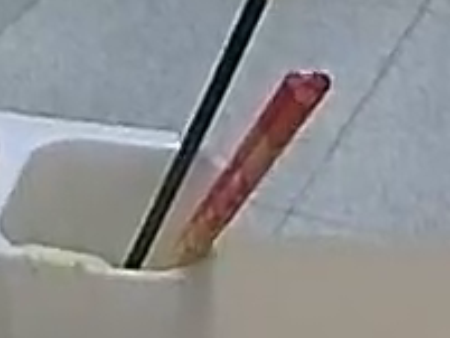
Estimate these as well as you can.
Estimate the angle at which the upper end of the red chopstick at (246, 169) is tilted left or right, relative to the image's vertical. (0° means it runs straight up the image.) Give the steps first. Ends: upper (315, 67); lower (174, 269)
Result: 35 degrees right
